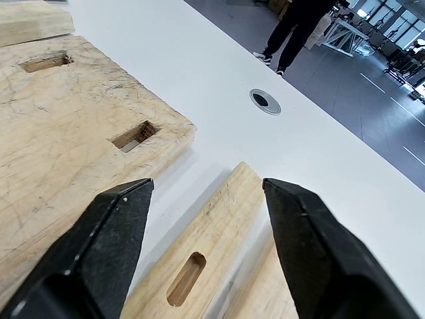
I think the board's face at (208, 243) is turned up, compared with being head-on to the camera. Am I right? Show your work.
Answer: Normal (right, down, forward): x=0.40, y=-0.58, z=-0.71
Result: Yep.
